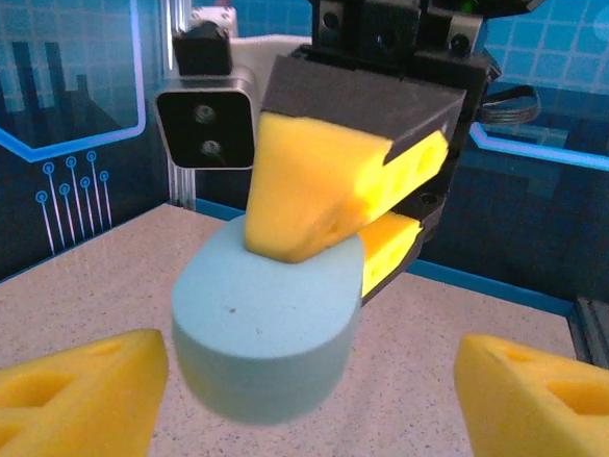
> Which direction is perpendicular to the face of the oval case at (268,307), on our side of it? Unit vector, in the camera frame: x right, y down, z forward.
x=0.05, y=-0.88, z=-0.48
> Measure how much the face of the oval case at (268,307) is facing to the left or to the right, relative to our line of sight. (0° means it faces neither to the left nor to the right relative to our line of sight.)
to the right by 1°
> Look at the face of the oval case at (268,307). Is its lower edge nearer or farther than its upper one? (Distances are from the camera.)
nearer
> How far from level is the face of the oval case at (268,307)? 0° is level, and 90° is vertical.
2°
